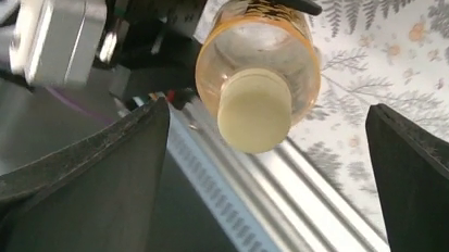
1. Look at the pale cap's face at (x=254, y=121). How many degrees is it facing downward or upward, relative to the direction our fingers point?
Up by 39 degrees.
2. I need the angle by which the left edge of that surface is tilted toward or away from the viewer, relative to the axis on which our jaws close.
Away by 1 degree.
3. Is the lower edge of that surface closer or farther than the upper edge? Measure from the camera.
Farther.
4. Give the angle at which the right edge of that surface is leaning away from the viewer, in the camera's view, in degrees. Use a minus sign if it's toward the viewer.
-3
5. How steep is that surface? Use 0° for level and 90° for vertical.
41 degrees.
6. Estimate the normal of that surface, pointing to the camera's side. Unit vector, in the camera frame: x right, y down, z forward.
x=-0.12, y=0.35, z=-0.93
